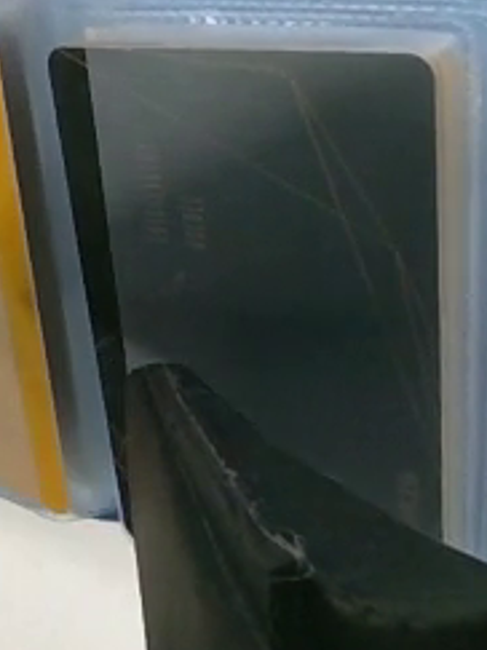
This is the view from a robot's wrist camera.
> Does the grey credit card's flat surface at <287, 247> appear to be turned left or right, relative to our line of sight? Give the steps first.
Normal (right, down, forward): x=-0.37, y=0.47, z=-0.80
Result: Left.
